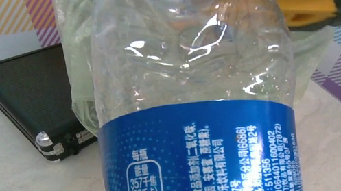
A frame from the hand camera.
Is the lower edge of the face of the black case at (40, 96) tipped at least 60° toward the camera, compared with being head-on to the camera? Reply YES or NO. NO
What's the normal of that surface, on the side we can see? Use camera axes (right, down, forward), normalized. [0.05, -0.76, -0.65]
